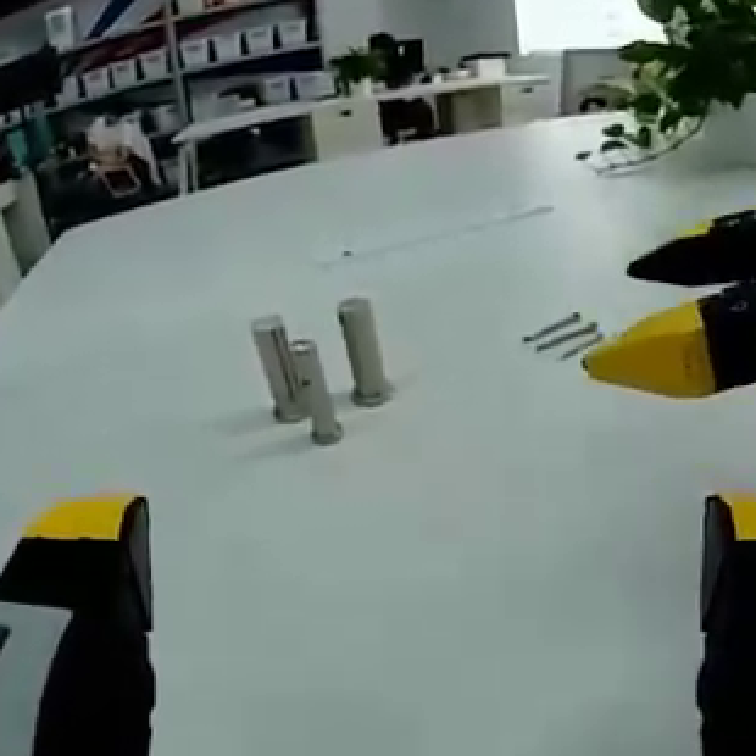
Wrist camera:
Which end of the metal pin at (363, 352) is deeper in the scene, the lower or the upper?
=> Lower.
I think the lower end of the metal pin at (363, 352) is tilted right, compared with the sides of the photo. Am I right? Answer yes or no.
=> Yes.
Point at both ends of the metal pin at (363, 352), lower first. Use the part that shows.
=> (374, 406) and (352, 297)
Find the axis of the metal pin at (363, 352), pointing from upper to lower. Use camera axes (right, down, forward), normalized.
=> [0.16, 0.83, 0.53]
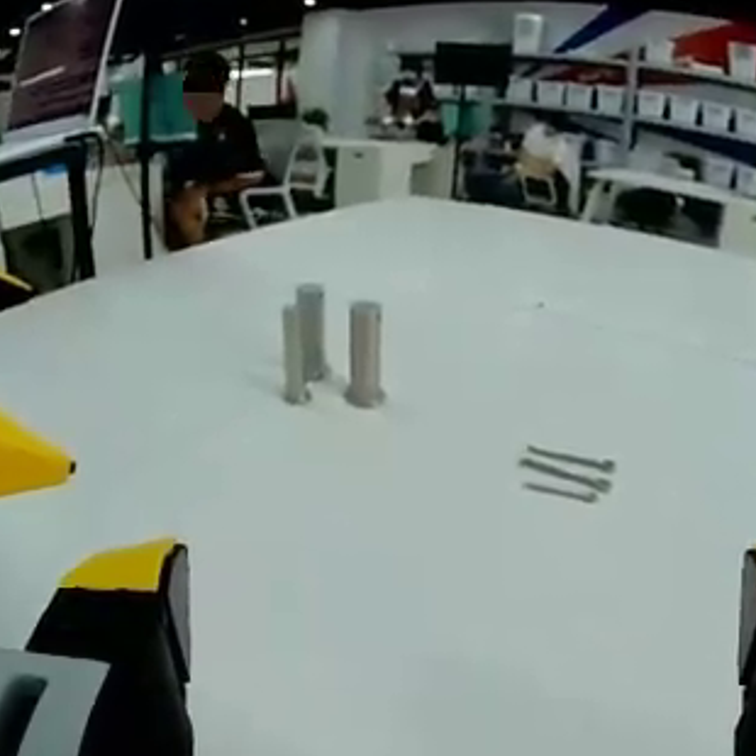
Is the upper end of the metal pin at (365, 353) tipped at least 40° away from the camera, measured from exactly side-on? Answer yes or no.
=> No.
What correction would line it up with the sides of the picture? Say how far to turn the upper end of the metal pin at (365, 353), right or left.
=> Turn it 1° left.
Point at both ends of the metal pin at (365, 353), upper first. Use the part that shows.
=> (366, 301) and (364, 406)
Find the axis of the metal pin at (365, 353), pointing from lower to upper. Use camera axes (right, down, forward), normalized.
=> [0.02, -0.91, -0.42]
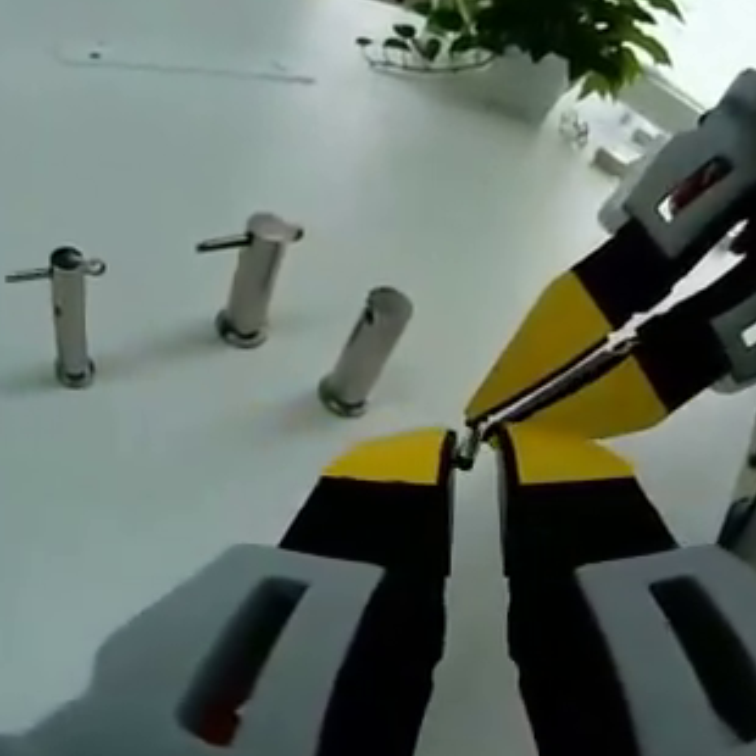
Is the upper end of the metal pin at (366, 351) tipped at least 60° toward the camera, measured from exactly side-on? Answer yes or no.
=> No.
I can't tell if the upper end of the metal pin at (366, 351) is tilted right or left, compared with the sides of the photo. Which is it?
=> Right.
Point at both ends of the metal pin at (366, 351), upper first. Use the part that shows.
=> (399, 291) and (334, 411)
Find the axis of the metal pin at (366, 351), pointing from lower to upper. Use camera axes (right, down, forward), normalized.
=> [0.36, -0.62, -0.69]
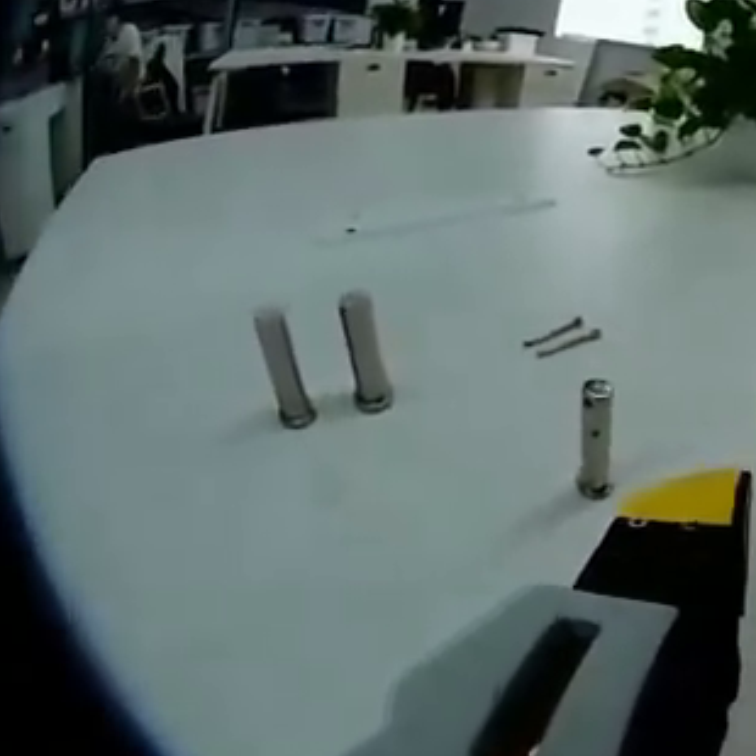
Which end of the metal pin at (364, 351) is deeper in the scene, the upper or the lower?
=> Lower.
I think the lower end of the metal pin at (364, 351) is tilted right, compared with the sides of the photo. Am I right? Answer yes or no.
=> Yes.
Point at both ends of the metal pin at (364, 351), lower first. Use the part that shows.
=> (379, 411) and (352, 291)
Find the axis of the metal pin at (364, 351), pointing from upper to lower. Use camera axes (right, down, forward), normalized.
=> [0.18, 0.80, 0.57]
